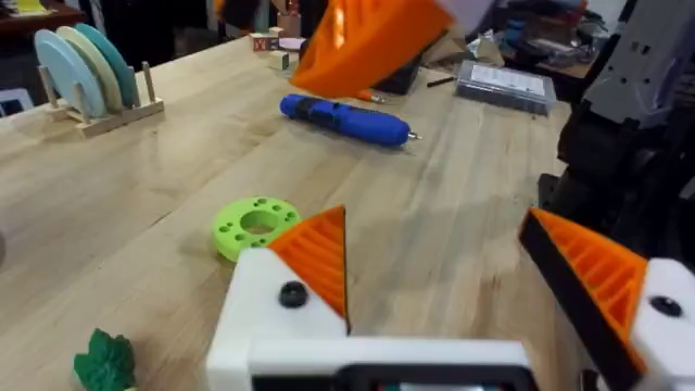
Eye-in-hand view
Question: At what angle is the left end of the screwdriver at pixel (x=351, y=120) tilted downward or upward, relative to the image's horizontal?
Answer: upward by 15 deg

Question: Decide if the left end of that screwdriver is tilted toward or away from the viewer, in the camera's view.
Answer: away from the viewer

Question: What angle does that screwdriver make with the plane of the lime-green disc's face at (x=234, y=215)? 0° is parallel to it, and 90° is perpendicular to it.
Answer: 1 deg

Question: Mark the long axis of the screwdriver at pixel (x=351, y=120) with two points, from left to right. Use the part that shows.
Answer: (x=280, y=102) and (x=420, y=138)

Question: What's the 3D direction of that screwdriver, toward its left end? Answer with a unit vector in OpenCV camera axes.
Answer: (-0.92, -0.29, 0.26)

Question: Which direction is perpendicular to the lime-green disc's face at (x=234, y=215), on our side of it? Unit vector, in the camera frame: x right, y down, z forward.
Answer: (0.11, -0.82, -0.57)

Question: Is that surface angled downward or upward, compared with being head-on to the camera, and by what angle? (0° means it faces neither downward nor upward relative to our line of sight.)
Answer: upward by 52 deg

